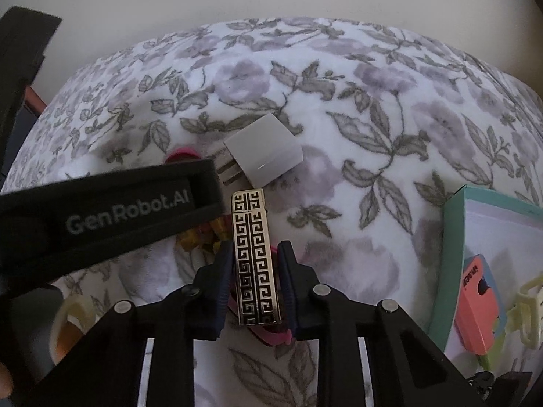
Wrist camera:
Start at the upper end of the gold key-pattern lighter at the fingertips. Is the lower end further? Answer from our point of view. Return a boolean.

False

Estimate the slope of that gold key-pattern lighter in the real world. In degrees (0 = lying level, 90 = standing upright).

12°

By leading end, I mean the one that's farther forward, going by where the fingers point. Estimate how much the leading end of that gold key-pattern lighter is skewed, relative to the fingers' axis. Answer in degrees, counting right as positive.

-6

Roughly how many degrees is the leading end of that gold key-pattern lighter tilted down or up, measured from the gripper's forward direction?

Up by 36°

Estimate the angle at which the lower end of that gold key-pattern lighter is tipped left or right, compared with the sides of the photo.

Right by 5°

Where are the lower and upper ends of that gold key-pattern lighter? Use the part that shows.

(260, 326) and (247, 189)

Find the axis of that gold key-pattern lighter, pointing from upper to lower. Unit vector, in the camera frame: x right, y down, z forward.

[0.13, 0.81, -0.57]

